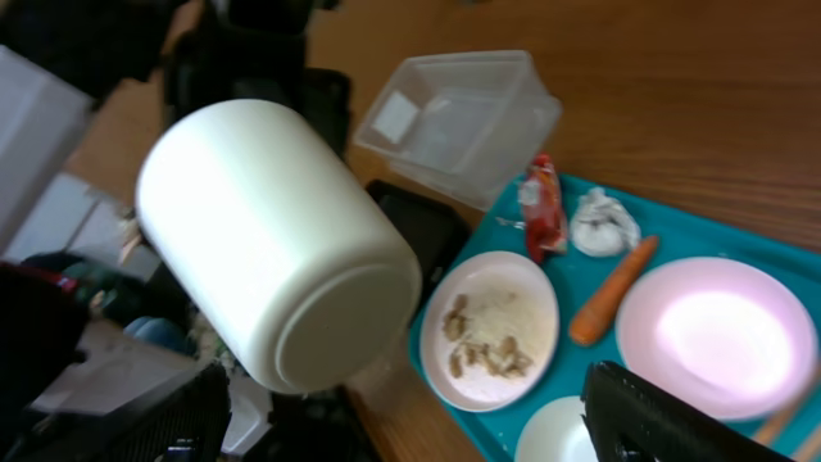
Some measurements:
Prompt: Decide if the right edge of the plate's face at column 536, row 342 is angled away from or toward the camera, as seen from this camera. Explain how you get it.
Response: Normal (right, down, forward): [-0.69, -0.43, -0.58]
Result: Toward

